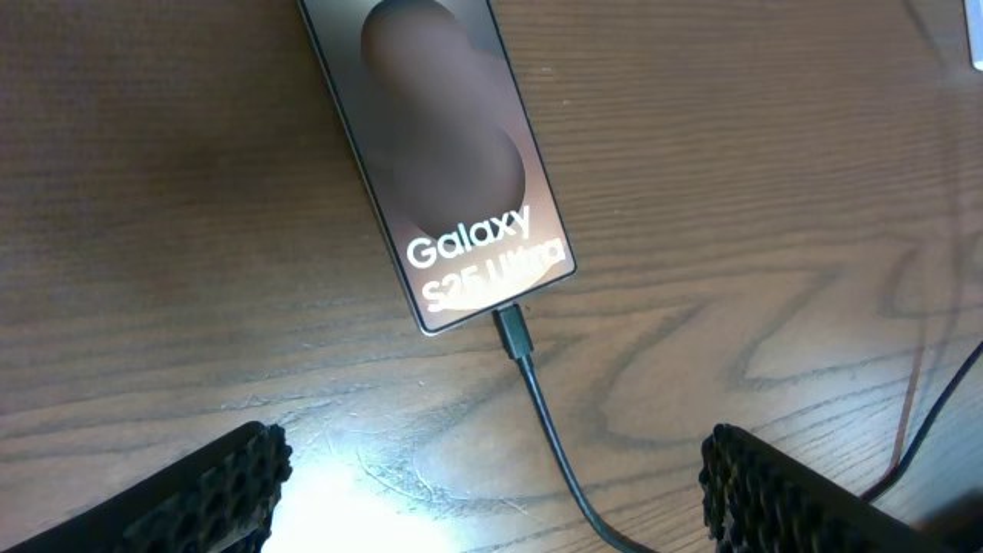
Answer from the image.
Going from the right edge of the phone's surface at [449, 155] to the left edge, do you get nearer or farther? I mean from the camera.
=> Nearer.
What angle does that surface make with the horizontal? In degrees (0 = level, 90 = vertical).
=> 2°.
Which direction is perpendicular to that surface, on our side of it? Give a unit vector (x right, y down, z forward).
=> [0.34, 0.00, -0.94]
